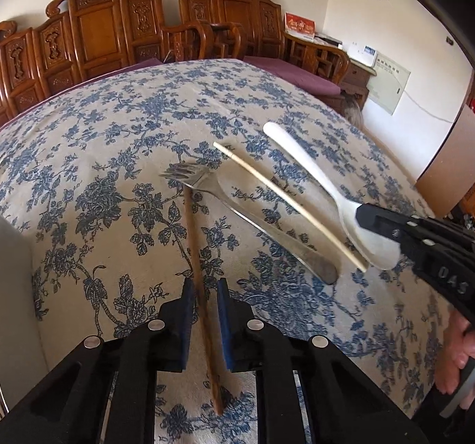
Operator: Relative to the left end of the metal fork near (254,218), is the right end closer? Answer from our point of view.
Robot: Yes
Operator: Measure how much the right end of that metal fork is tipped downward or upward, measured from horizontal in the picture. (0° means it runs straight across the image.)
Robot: 36 degrees downward
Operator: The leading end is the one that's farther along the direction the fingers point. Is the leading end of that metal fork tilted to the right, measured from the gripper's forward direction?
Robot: No
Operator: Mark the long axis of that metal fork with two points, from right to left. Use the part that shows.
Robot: (335,281) and (169,160)
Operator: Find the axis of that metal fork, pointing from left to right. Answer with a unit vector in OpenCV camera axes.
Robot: (0.80, 0.58, -0.18)
